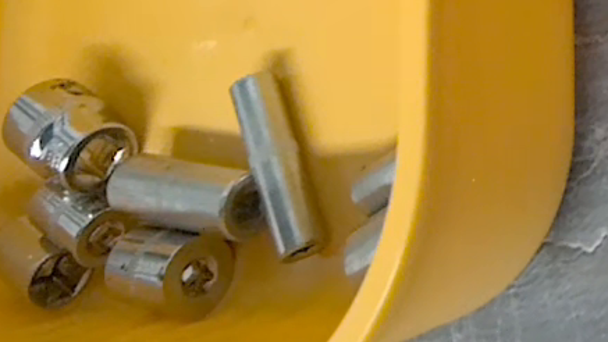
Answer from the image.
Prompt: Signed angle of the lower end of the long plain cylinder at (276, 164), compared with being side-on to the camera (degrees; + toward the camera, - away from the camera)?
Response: 21

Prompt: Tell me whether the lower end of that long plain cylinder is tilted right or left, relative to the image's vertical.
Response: Right

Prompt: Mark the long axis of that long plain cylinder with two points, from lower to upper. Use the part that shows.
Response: (300, 256) and (253, 73)

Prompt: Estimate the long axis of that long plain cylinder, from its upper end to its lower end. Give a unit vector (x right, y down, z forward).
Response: [0.28, 0.90, -0.34]

